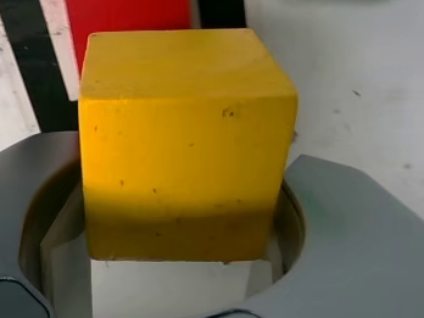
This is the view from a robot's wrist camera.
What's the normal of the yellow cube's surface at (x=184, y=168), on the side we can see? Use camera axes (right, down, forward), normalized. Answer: x=0.12, y=0.46, z=-0.88
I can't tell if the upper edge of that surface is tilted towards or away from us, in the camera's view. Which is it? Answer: Towards.
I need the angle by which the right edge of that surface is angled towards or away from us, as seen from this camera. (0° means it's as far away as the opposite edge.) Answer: 5° away.
